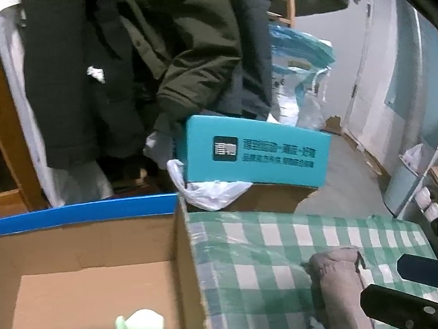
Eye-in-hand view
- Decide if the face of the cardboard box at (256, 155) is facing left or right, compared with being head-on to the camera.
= right
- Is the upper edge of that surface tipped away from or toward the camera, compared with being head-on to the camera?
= toward
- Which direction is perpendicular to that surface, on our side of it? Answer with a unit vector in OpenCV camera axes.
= x=0.32, y=0.26, z=-0.91
